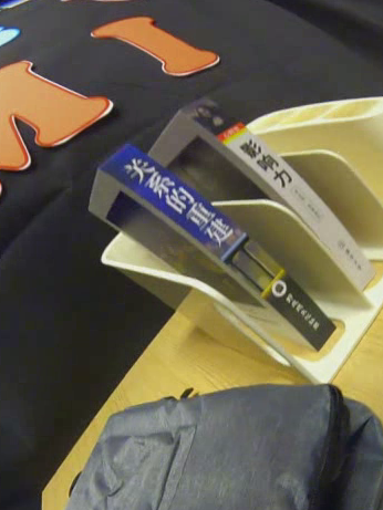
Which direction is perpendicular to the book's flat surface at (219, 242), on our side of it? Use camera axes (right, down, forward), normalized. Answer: [0.29, -0.04, -0.96]
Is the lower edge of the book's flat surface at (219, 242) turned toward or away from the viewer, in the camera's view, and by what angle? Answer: 5 deg toward
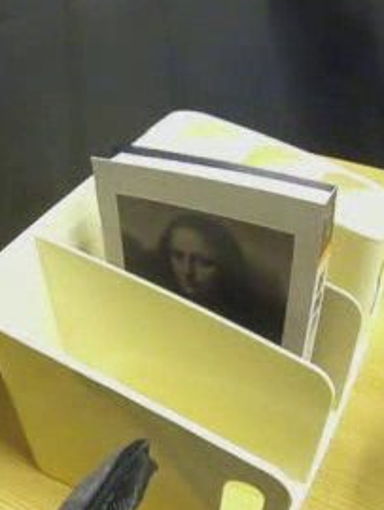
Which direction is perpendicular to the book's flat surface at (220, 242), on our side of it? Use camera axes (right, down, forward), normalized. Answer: [-0.52, 0.41, -0.75]
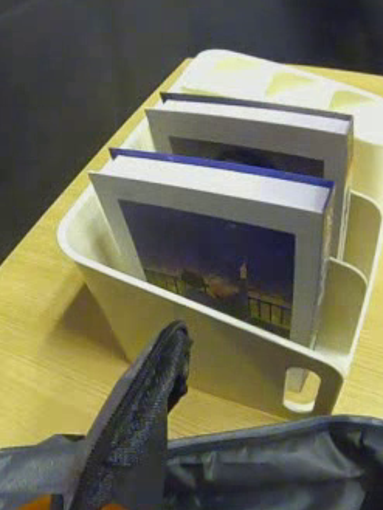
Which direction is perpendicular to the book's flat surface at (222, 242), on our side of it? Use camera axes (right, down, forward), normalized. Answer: [-0.46, 0.69, -0.56]
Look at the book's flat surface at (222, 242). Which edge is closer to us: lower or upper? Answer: upper
